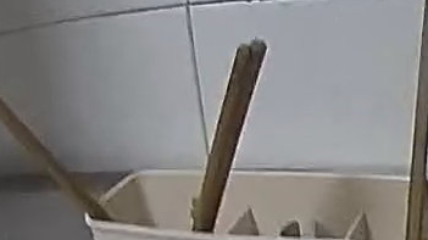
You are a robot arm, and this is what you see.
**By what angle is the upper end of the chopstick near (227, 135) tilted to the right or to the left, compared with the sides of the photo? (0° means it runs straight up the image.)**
Right by 16 degrees.

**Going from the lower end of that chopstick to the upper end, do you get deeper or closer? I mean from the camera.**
Closer.

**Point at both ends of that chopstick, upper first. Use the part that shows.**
(255, 38) and (200, 233)

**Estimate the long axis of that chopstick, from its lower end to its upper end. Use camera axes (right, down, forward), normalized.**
x=0.20, y=-0.79, z=-0.58

